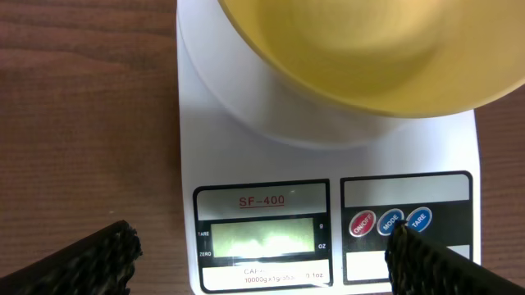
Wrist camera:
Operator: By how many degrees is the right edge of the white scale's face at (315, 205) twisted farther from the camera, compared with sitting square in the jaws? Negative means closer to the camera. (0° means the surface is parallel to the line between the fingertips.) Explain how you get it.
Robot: Normal (right, down, forward): (0.01, 0.04, -1.00)
Line between the fingertips: (1.00, 0.01, -0.01)
Result: 1
